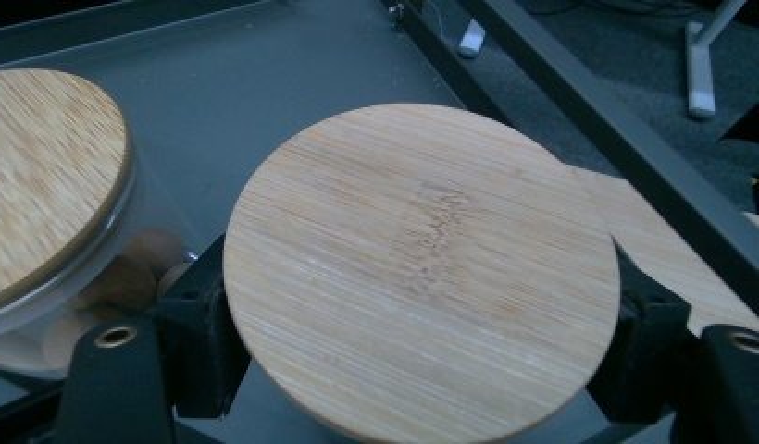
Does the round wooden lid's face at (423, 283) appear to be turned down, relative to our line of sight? No.
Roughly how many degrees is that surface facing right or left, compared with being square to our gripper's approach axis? Left by 1°.
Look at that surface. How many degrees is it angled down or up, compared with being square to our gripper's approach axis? Up by 45°.
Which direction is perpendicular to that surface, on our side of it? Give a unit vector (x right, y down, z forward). (0.02, -0.46, -0.89)
